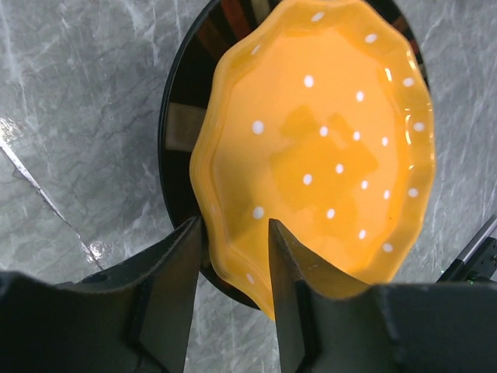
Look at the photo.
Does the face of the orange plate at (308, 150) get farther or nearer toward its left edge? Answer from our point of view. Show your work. Normal (right, down, forward): x=0.50, y=0.12, z=-0.86
Result: nearer
